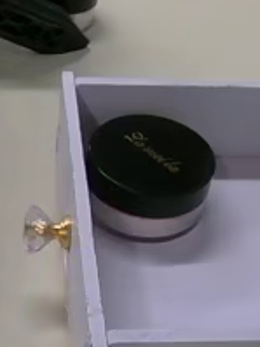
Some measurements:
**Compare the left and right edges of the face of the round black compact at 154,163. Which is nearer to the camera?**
Left

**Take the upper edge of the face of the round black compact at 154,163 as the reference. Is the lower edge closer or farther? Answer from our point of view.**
Closer

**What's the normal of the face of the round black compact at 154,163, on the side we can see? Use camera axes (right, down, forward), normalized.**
x=0.17, y=-0.73, z=-0.66

